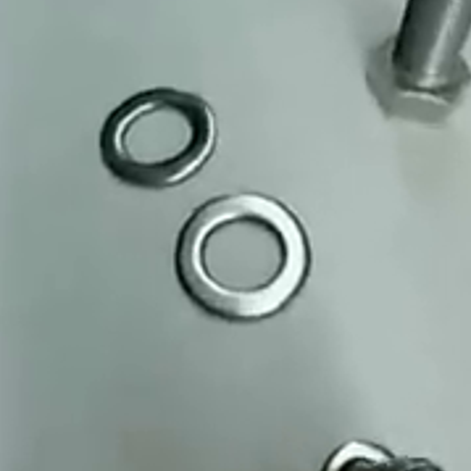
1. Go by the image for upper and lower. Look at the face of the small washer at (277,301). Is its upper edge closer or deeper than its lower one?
Deeper.
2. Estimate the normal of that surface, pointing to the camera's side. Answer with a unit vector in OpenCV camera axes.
[-0.04, -0.41, -0.91]
